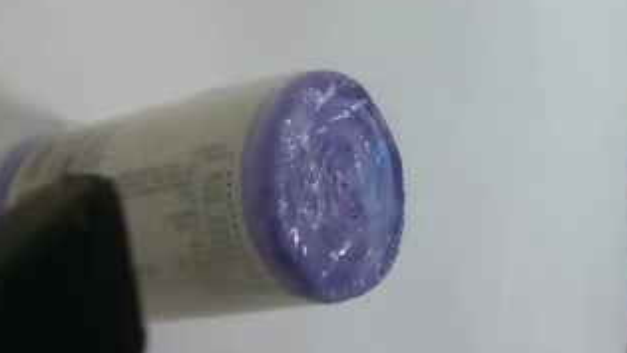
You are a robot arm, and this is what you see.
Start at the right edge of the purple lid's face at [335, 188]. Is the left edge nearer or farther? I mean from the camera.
nearer

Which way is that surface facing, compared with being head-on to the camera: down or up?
up

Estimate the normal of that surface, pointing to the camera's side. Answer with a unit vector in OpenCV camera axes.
x=0.74, y=-0.15, z=-0.66

